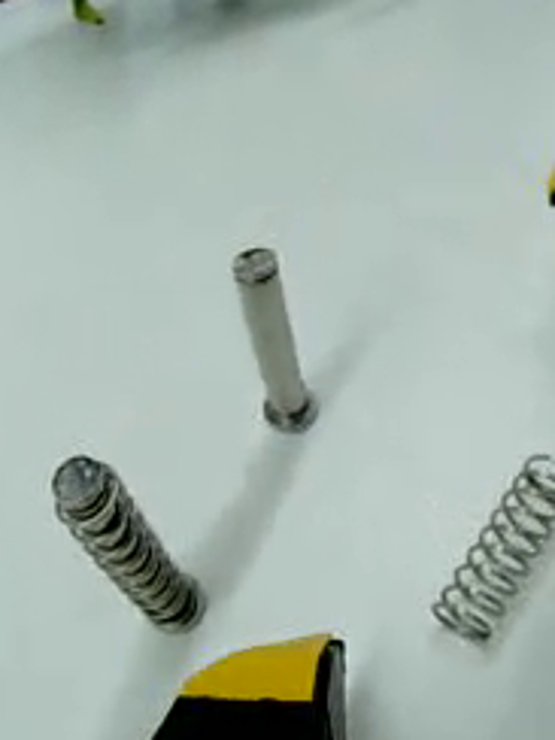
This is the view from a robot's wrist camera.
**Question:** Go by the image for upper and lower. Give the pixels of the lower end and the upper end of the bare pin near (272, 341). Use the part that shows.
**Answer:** (294, 431) and (252, 249)

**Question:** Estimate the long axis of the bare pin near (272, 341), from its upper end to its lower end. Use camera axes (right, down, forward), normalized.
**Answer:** x=0.17, y=0.68, z=0.72

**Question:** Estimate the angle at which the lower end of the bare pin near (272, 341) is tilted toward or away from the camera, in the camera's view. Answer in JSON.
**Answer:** {"direction": "away", "degrees": 44}

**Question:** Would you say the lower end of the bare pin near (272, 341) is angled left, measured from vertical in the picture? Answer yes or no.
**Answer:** no

